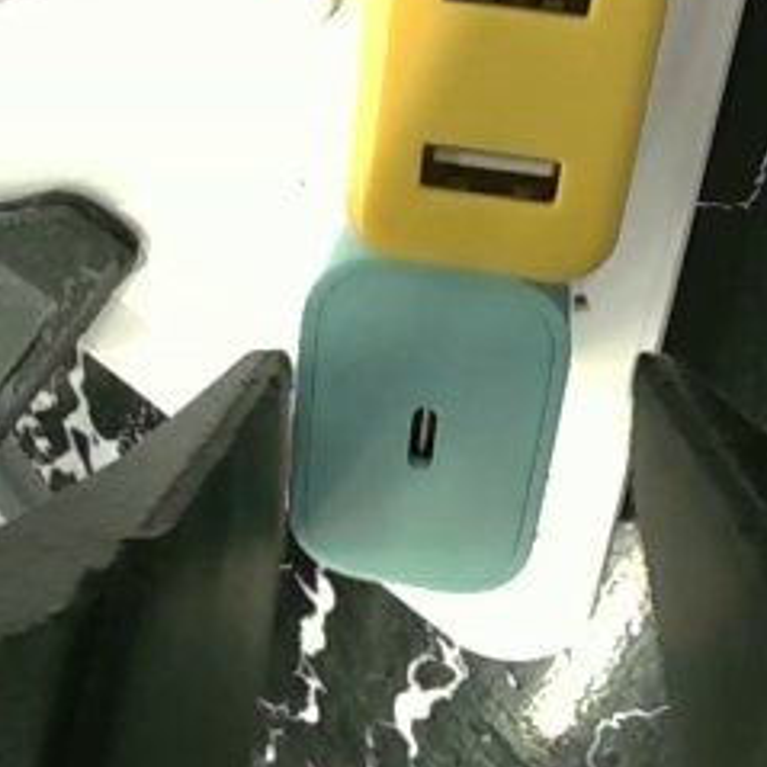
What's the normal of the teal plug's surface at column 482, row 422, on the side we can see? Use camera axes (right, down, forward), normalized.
[-0.19, 0.53, -0.83]
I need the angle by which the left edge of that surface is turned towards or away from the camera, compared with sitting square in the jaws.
away by 8°
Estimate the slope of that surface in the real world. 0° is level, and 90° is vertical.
35°
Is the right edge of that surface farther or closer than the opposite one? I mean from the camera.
closer
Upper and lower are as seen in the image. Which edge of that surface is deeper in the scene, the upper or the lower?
lower
